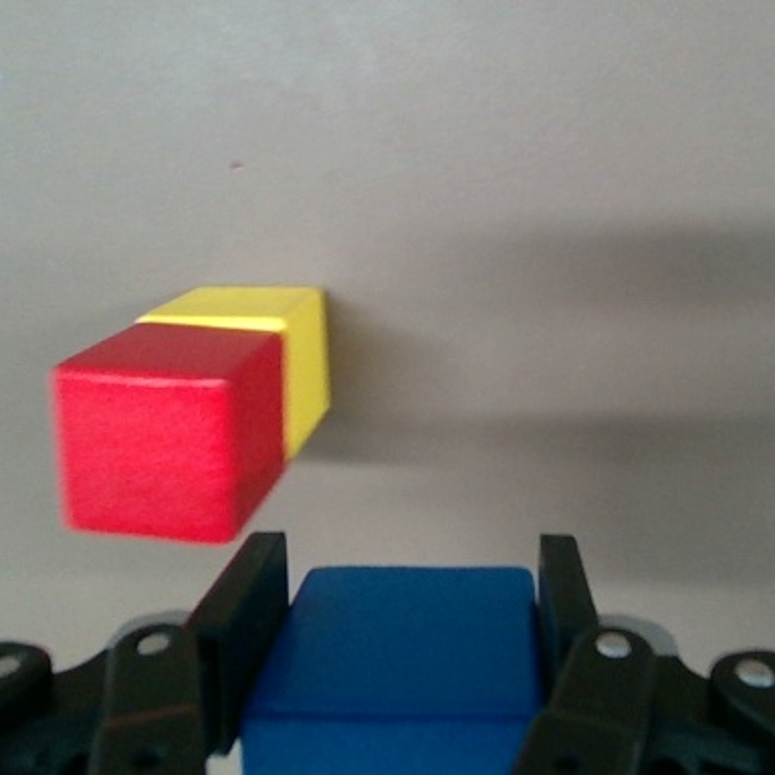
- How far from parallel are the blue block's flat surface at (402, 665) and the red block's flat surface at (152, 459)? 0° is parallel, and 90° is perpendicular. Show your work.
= Normal (right, down, forward): (-0.02, -0.97, -0.22)
Other normal: (-0.17, 0.34, -0.92)
Result: 83°
